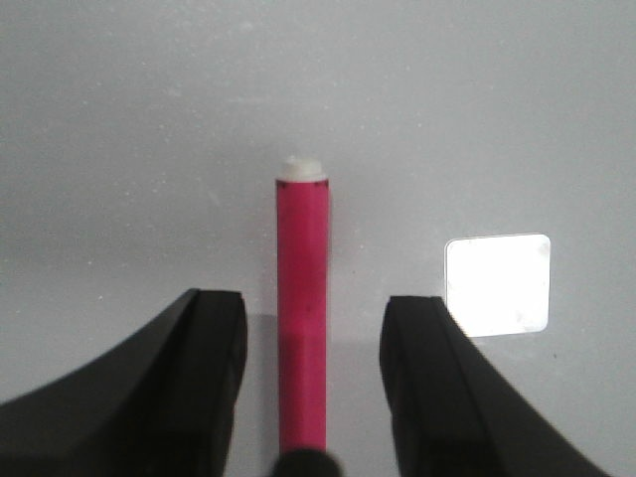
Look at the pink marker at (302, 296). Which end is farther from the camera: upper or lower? lower
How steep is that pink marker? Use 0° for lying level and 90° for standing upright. 1°
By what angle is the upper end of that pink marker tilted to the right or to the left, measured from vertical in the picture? 0°
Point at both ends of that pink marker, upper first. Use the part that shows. (302, 157) and (301, 451)
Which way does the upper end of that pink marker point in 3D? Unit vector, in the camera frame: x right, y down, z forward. [0.01, -0.97, -0.24]
